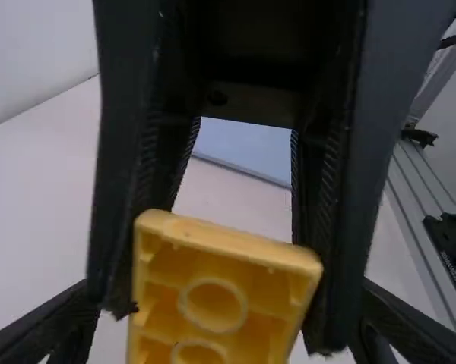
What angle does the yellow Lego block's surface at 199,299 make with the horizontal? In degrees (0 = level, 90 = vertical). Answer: 75 degrees
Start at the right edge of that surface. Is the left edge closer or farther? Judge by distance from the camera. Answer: Farther
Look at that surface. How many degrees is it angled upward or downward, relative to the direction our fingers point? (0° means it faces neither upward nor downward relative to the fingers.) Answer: Up by 6 degrees
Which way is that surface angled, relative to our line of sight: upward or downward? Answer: Down
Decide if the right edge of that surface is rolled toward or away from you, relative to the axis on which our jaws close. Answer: Toward
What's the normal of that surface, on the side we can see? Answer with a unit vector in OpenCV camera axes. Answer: [-0.16, 0.32, -0.93]
